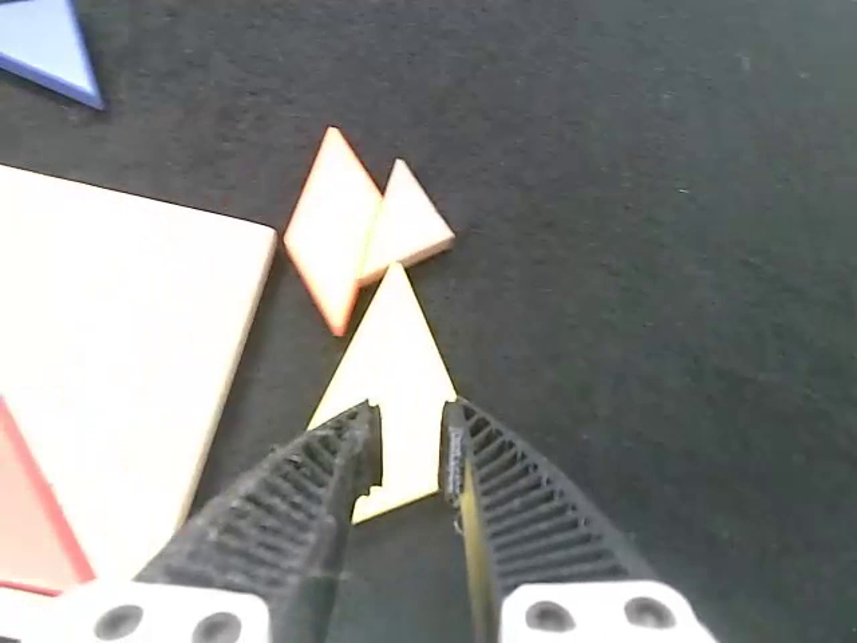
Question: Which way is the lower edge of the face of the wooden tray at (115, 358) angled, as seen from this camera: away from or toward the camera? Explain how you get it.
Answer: Normal (right, down, forward): (0.08, -0.33, -0.94)
Result: Toward the camera.

